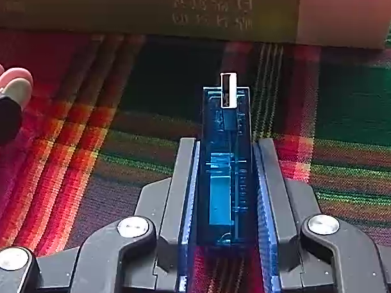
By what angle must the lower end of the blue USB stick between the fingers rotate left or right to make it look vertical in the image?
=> Turn it left by 1 degree.
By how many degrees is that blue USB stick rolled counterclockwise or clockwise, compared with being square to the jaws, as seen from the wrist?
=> Counterclockwise by 1 degree.
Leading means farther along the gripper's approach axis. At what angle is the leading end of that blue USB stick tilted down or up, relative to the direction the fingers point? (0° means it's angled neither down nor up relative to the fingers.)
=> Up by 46 degrees.
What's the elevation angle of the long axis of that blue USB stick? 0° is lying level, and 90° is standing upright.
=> 11 degrees.
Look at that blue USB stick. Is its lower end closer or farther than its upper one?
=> Closer.
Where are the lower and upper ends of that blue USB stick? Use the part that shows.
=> (226, 250) and (224, 73)
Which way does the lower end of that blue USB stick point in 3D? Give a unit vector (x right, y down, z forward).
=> x=-0.02, y=0.97, z=-0.26
